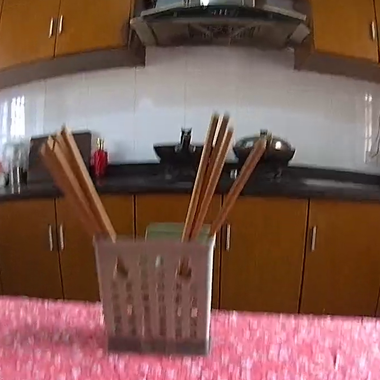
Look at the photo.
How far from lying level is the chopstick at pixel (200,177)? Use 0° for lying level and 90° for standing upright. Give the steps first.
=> Ends: upper (217,113); lower (184,241)
Axis, lower to upper (right, down, forward): (0.22, -0.94, -0.26)
Up: (0.02, -1.00, -0.07)
Result: 74 deg
